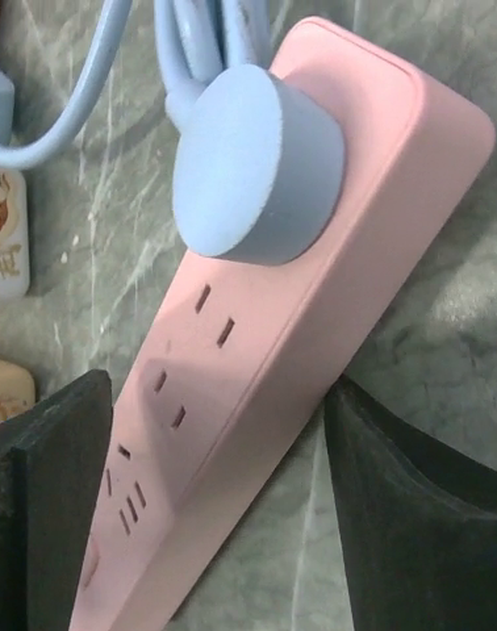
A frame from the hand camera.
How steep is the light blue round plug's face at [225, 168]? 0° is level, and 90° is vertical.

13°

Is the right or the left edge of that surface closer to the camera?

Right

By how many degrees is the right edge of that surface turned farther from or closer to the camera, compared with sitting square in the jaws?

Closer by 48°

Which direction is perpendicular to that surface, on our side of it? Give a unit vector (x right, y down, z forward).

x=-0.74, y=-0.07, z=-0.67

